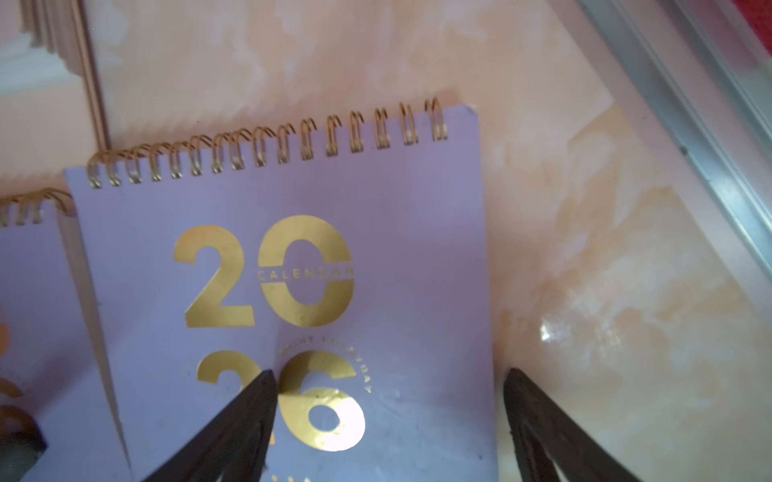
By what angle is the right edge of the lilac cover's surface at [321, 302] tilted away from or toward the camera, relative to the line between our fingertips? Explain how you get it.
Normal (right, down, forward): x=-0.13, y=0.16, z=-0.98
Line between the fingertips: x=1.00, y=0.01, z=-0.01
Result: Toward by 7°
